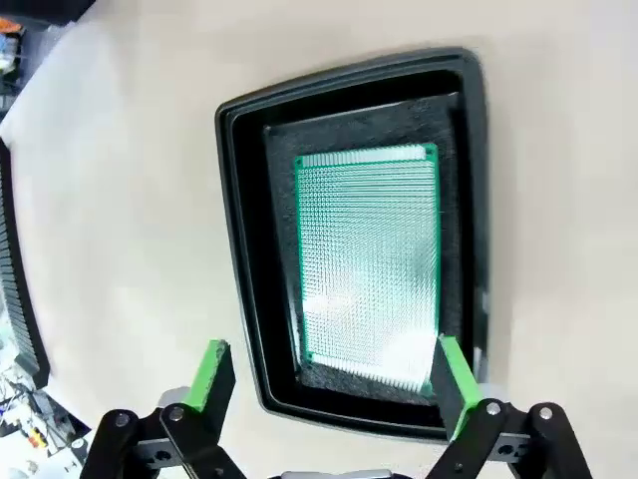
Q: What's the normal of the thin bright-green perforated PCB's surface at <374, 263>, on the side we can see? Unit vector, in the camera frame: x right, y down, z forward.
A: x=-0.46, y=0.17, z=-0.87
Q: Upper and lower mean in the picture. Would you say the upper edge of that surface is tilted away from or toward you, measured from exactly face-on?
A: Toward.
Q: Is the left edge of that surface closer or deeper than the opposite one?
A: Deeper.
